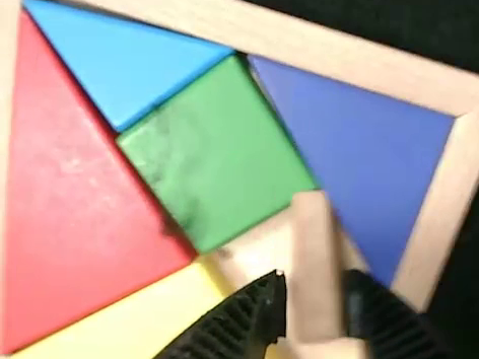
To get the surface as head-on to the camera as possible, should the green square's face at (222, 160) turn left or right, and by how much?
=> Turn it 16° right.
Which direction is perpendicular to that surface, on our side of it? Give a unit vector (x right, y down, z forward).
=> [-0.24, 0.21, -0.95]
